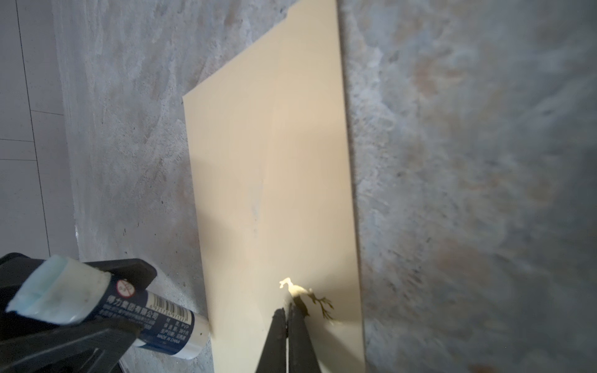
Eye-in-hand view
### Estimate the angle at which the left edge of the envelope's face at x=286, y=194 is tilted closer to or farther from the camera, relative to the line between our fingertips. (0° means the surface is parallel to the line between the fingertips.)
39 deg farther

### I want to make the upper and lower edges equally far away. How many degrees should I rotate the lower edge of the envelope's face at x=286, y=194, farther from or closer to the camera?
Turn it 6 deg closer to the camera

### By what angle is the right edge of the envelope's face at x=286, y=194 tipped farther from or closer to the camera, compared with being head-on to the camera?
39 deg closer

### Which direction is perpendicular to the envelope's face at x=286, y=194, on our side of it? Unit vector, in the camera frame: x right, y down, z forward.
[-0.58, 0.05, -0.81]

